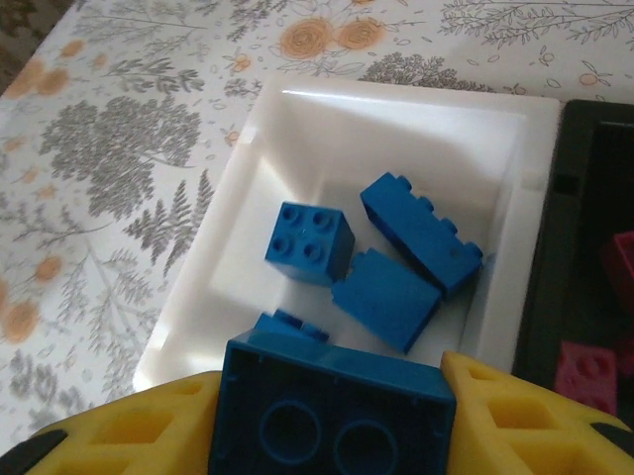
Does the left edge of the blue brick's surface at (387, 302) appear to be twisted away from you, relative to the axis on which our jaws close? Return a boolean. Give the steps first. Normal (right, down, forward): (-0.22, -0.34, -0.92)
Line between the fingertips: (1.00, -0.02, -0.01)
Result: True
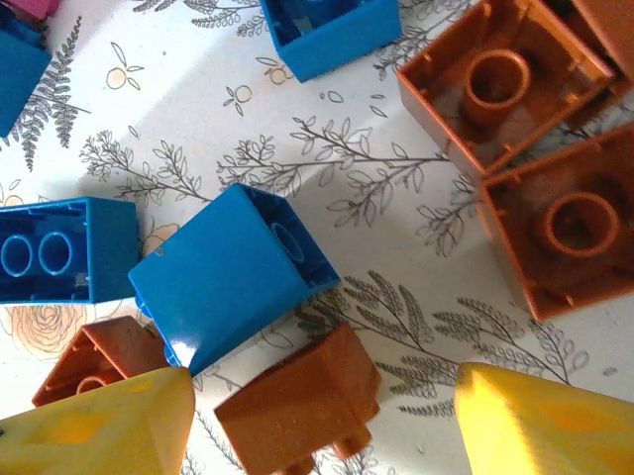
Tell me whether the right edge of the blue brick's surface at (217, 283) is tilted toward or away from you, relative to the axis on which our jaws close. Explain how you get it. Normal (right, down, forward): (-0.29, -0.04, -0.96)
Line between the fingertips: (1.00, -0.02, -0.01)
Result: Toward.
